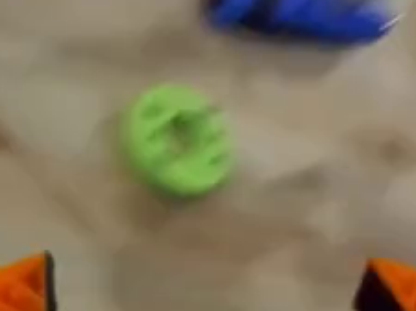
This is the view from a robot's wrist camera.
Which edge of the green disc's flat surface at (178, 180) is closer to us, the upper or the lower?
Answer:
the lower edge
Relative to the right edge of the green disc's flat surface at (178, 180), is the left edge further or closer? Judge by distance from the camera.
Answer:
closer
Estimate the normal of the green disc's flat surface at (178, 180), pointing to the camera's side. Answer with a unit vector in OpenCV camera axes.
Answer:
x=0.63, y=-0.34, z=-0.70
